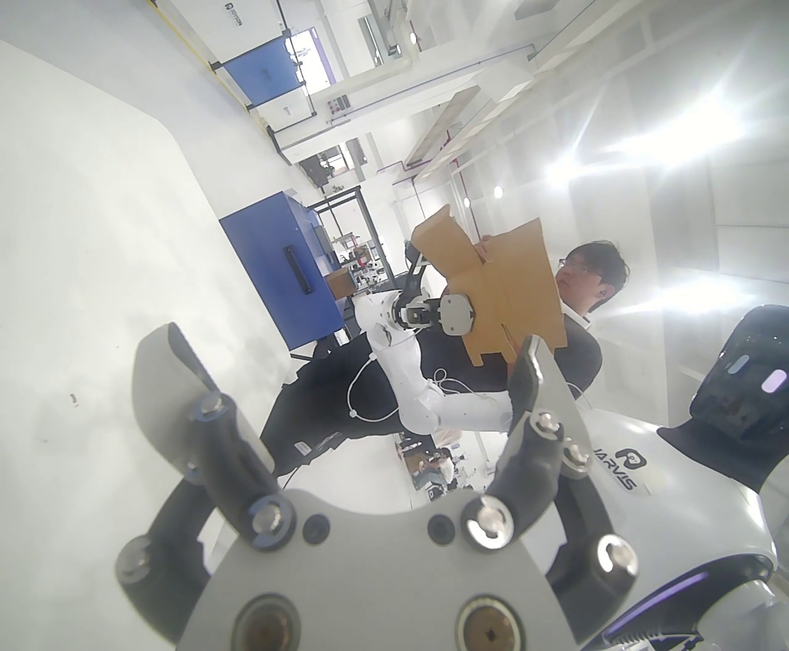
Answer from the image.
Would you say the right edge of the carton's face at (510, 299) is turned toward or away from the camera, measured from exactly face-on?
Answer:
Toward the camera
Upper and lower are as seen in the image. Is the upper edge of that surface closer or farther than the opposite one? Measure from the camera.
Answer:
Closer
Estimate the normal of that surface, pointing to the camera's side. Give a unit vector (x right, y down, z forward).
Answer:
[-0.78, 0.25, -0.57]
